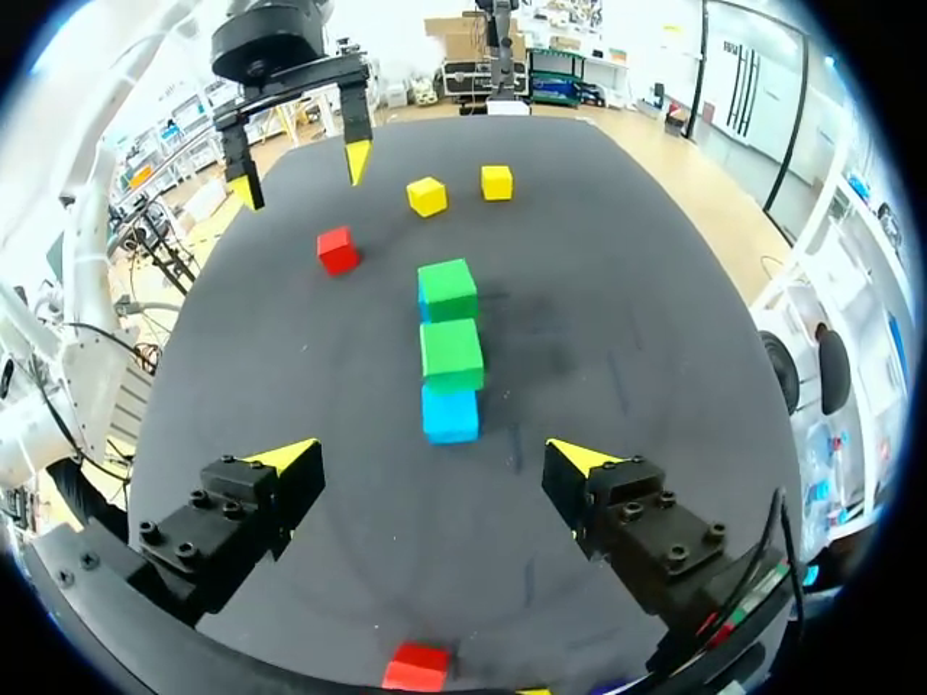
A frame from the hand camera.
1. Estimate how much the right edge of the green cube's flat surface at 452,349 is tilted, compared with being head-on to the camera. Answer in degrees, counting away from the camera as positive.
-4
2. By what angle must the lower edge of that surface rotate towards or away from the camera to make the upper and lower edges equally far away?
turn it 29° away from the camera
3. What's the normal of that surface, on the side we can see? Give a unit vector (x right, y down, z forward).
[-0.03, -0.50, -0.87]
